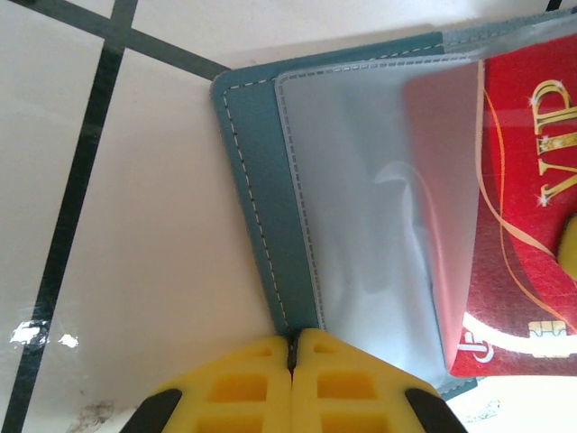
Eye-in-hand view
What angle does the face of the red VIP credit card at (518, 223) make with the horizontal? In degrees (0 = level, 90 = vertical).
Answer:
23°
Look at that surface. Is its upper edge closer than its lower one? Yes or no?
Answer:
yes
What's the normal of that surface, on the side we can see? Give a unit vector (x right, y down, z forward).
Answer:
(-0.14, 0.22, -0.97)
